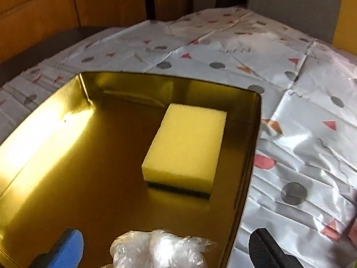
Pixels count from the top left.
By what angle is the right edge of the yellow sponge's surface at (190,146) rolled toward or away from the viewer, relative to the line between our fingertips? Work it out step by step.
Normal (right, down, forward): (-0.03, -0.70, -0.71)
Line between the fingertips: (1.00, 0.01, 0.06)
Result: 4 deg toward

